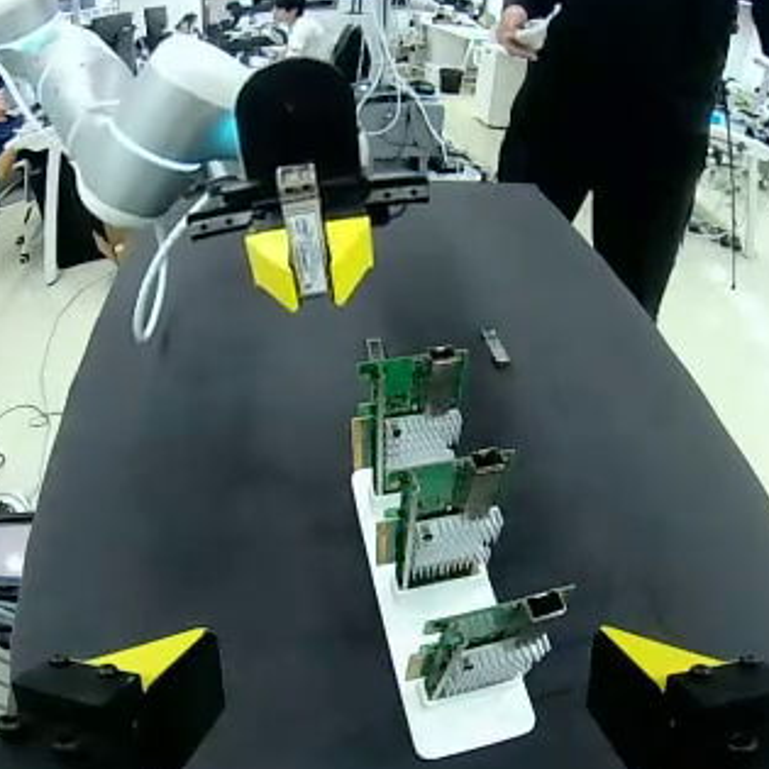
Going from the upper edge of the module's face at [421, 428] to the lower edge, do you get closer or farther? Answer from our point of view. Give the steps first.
Normal (right, down, forward): [0.05, 0.64, -0.77]
Result: farther
